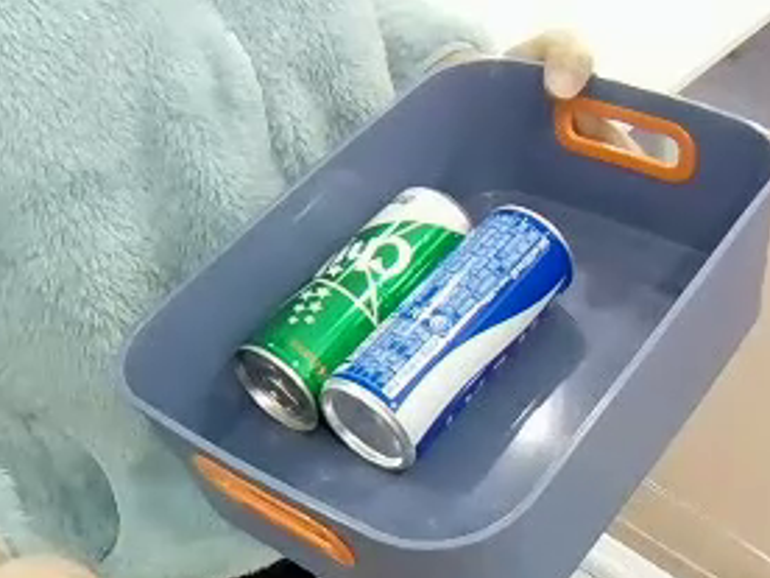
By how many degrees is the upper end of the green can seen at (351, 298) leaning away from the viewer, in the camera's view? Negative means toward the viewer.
27
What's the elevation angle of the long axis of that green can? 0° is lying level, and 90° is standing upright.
5 degrees.
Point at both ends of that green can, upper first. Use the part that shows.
(449, 196) and (254, 401)
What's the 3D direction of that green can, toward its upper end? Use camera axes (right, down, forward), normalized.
[0.60, -0.65, 0.47]
